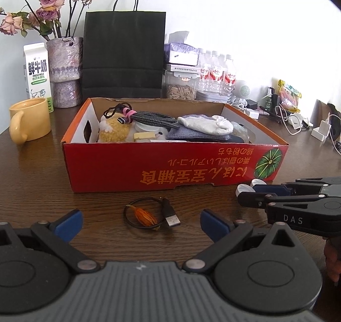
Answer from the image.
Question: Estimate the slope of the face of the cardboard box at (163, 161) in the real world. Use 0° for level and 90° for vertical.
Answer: 88°

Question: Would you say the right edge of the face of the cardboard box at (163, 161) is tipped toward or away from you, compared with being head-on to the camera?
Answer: away

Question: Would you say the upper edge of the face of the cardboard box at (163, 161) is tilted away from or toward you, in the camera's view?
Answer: toward

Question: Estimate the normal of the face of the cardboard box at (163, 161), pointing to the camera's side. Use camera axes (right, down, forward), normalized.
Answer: (0.24, 0.57, -0.79)

